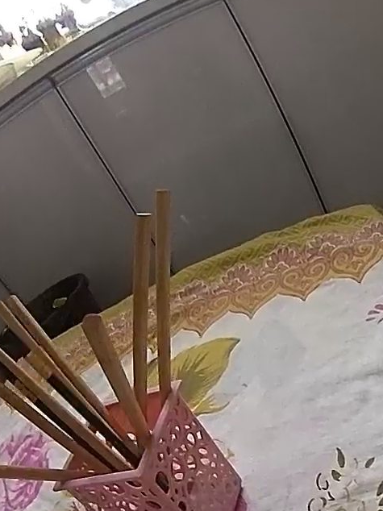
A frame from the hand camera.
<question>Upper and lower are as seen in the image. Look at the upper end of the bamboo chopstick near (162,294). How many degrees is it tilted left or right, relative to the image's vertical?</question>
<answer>1 degree left</answer>
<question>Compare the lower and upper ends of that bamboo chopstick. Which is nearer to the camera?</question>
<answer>upper</answer>
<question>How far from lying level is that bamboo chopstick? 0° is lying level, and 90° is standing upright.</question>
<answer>59 degrees</answer>
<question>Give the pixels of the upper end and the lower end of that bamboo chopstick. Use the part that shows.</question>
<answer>(163,188) and (165,401)</answer>
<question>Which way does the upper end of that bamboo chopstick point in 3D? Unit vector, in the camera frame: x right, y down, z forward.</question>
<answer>x=0.01, y=-0.99, z=-0.16</answer>
